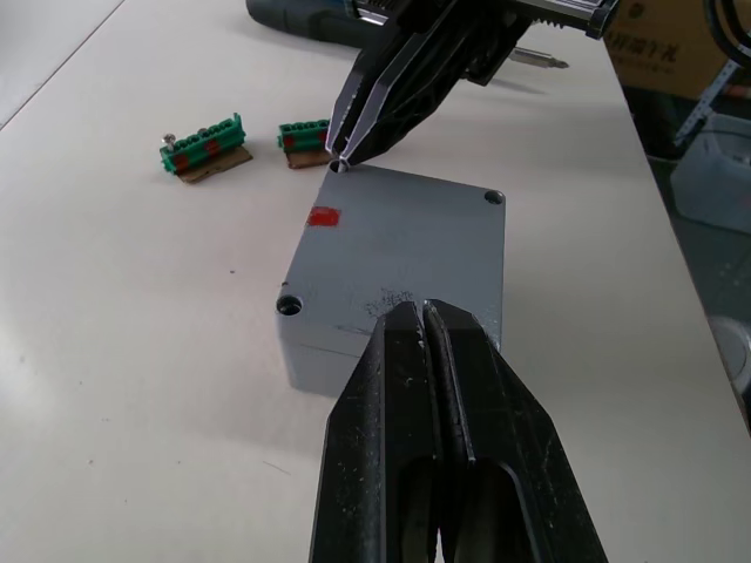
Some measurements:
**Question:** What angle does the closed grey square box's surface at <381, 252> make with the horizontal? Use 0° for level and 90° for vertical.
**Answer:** 3 deg

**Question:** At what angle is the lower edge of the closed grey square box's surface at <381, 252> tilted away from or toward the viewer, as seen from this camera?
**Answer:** 36 deg toward

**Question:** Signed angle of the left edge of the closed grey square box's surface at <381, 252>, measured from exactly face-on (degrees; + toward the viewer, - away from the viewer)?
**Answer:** 6

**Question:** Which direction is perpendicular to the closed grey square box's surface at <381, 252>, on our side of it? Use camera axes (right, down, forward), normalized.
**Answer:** (0.07, -0.54, -0.84)

